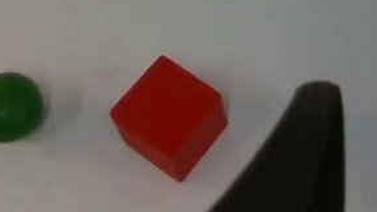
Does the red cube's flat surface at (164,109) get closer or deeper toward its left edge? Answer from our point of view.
deeper

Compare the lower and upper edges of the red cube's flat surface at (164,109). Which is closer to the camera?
the lower edge

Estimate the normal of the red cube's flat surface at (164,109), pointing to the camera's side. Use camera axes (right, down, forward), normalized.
(-0.16, -0.42, -0.89)

